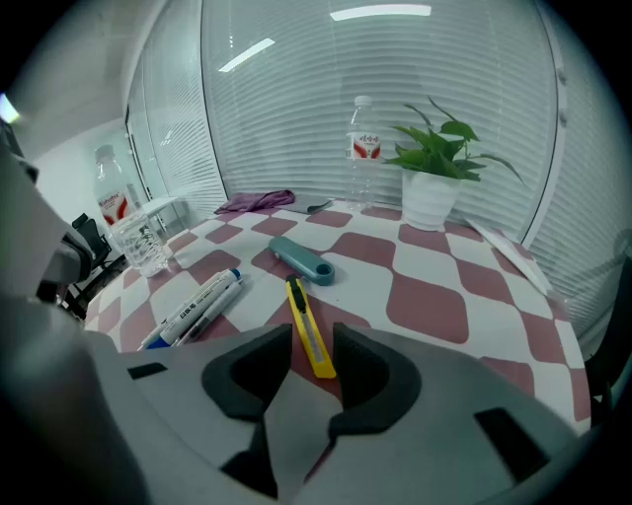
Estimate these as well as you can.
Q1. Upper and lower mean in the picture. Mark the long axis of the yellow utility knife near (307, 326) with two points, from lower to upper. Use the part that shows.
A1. (326, 381) and (291, 276)

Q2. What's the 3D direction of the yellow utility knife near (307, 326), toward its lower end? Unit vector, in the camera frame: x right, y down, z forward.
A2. [0.33, 0.63, -0.71]

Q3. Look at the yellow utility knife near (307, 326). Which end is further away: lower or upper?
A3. Upper

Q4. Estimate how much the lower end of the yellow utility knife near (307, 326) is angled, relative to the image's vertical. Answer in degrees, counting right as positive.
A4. 18

